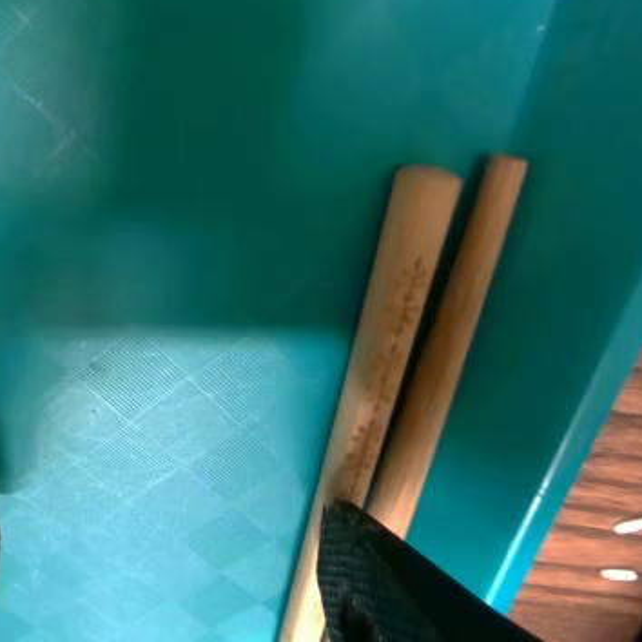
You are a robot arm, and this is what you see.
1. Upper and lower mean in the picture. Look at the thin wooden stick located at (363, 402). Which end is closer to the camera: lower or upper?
upper
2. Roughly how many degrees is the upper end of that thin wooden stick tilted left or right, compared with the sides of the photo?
right by 18 degrees
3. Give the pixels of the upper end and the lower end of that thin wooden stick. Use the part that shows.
(440, 168) and (282, 641)
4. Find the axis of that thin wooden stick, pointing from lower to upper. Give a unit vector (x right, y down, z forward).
(0.22, -0.86, -0.45)
